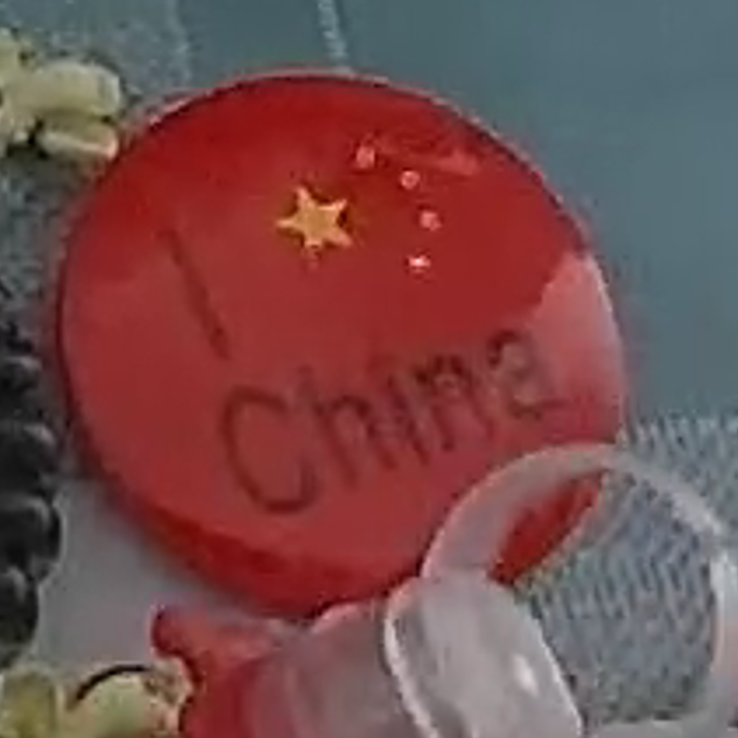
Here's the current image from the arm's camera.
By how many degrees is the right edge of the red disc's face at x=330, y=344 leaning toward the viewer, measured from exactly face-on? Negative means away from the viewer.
-16
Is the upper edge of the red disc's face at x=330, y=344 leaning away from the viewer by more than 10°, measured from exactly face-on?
Yes
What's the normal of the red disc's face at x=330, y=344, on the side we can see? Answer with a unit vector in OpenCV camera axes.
x=0.28, y=-0.35, z=-0.89
